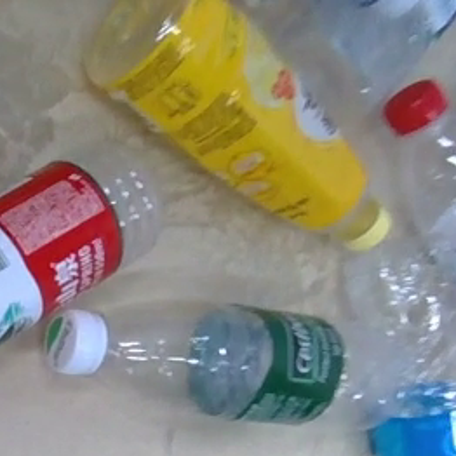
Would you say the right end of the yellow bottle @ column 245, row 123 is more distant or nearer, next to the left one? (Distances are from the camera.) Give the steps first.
Ends: right column 385, row 236; left column 108, row 13
Axis, left to right (right, down, forward): [0.62, 0.45, 0.65]
Result: More distant
